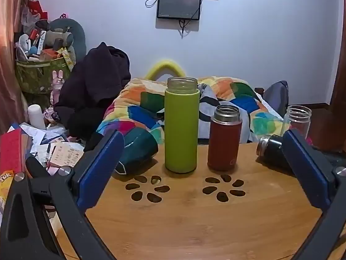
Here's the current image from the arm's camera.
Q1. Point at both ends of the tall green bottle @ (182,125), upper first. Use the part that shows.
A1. (183,77) and (181,173)

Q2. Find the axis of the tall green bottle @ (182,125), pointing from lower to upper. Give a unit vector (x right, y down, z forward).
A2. (0.01, -0.90, -0.43)

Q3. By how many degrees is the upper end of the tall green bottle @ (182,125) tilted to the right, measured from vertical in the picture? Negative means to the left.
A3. 1

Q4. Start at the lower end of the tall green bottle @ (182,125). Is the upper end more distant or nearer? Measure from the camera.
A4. nearer

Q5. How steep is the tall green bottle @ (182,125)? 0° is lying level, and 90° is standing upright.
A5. 89 deg

